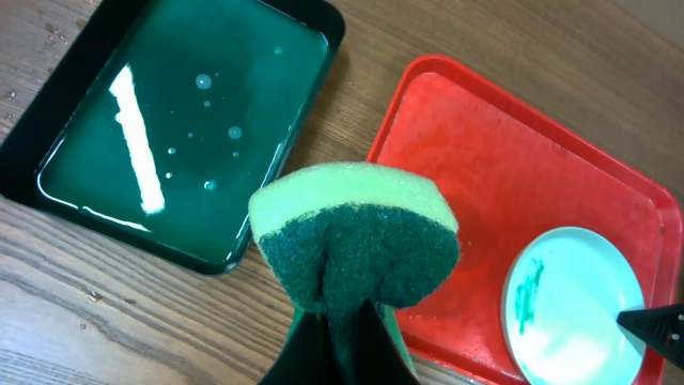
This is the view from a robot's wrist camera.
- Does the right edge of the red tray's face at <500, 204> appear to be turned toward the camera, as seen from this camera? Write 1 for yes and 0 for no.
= 0
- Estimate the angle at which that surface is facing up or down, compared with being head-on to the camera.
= Up by 9°
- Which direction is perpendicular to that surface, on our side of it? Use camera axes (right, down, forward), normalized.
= x=0.24, y=-0.16, z=-0.96
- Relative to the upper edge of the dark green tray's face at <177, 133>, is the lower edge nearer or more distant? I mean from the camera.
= Nearer
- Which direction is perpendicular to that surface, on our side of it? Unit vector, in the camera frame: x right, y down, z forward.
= x=0.24, y=-0.17, z=-0.96
